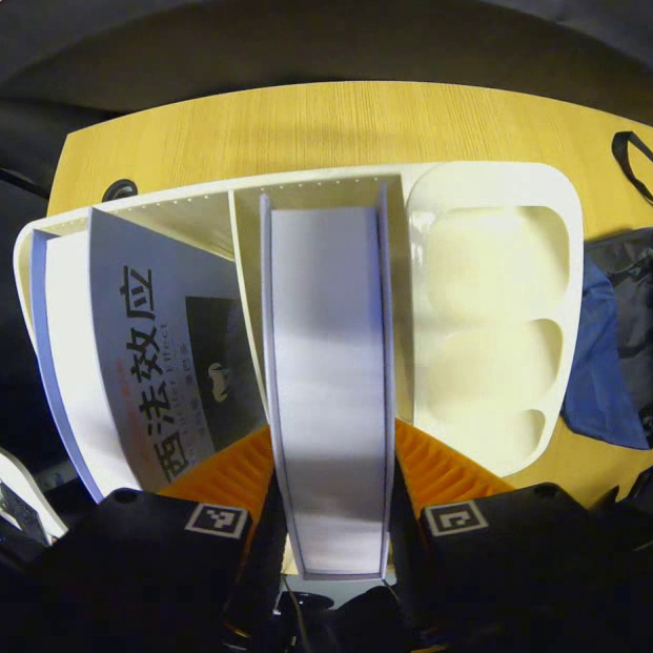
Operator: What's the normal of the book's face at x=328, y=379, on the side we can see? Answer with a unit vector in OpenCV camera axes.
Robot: x=-0.04, y=0.08, z=-1.00
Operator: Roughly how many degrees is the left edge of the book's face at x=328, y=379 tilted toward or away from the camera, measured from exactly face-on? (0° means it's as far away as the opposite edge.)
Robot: Away by 2°
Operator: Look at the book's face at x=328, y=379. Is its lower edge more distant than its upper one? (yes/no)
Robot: Yes
